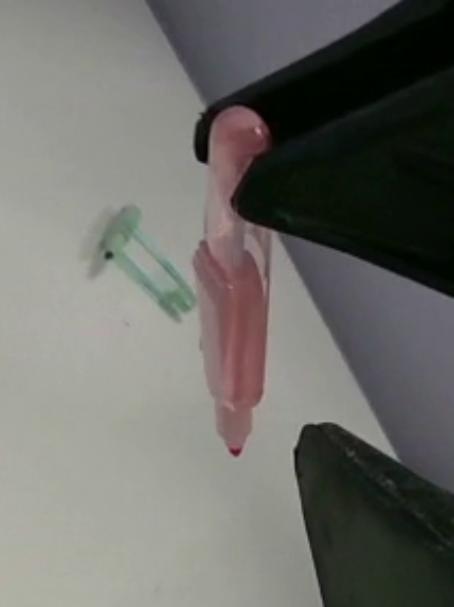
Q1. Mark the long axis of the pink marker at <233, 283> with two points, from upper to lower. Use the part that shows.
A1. <224, 107> and <241, 455>

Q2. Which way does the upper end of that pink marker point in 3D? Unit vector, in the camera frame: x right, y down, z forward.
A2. x=-0.05, y=-0.85, z=-0.52

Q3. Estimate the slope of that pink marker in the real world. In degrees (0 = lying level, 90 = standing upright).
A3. 37°

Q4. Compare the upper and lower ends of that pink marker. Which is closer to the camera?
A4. upper

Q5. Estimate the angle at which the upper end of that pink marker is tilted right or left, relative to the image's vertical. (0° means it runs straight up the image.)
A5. left by 3°

